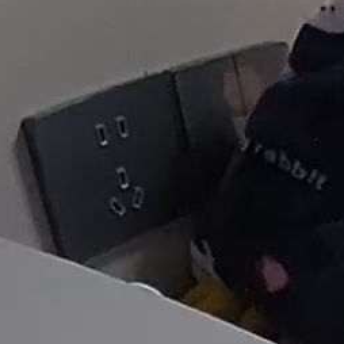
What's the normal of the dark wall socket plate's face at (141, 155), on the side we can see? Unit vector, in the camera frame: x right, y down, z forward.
x=0.60, y=0.12, z=-0.79
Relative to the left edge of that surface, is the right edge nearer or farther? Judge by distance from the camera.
Farther
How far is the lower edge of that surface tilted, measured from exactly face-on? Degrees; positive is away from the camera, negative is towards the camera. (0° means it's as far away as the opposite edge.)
7
